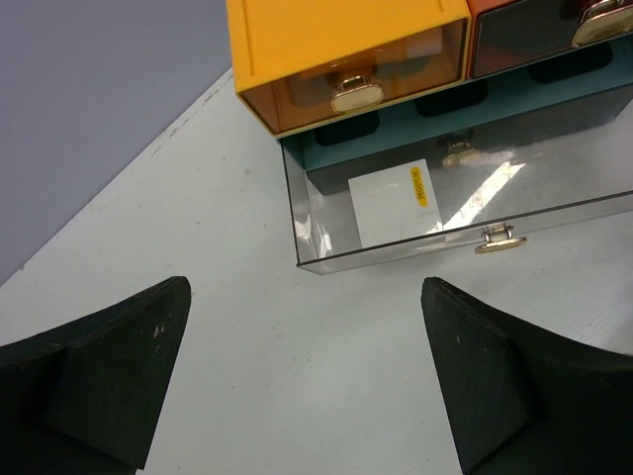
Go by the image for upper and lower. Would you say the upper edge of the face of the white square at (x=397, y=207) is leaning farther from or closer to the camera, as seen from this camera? Farther.
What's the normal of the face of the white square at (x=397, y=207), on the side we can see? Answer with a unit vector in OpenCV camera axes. (-0.27, -0.21, -0.94)
